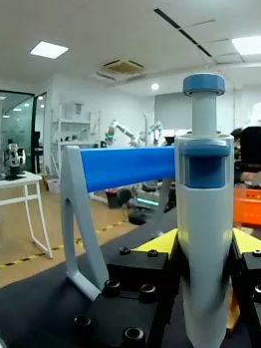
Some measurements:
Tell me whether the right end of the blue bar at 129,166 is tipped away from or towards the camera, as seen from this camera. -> Away.
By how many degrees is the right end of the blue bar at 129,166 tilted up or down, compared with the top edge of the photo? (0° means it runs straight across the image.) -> Up by 7 deg.
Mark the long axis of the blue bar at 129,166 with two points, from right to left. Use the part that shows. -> 175,160 and 83,172
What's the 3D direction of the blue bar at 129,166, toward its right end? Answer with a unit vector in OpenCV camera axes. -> (0.75, -0.12, 0.65)
